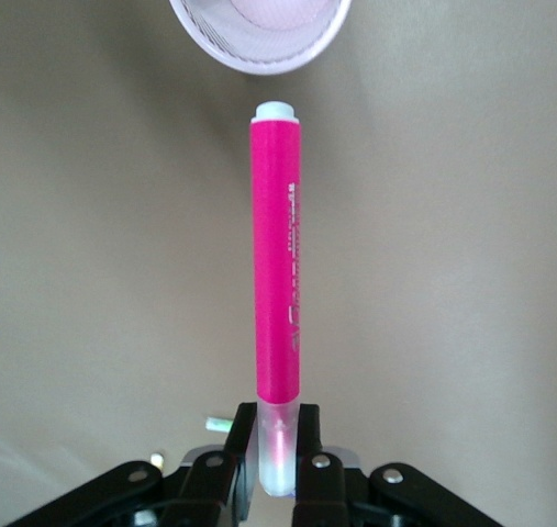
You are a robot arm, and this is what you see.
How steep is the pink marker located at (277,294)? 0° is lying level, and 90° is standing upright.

22 degrees

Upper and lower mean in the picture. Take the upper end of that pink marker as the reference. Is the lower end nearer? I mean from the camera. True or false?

false

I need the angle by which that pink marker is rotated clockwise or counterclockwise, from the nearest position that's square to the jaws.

clockwise by 2 degrees

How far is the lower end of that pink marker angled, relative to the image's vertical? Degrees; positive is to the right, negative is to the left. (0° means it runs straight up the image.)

0

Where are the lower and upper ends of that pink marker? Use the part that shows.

(279,495) and (276,102)

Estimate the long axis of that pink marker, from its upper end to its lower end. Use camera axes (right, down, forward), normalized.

(0.01, 0.97, 0.24)

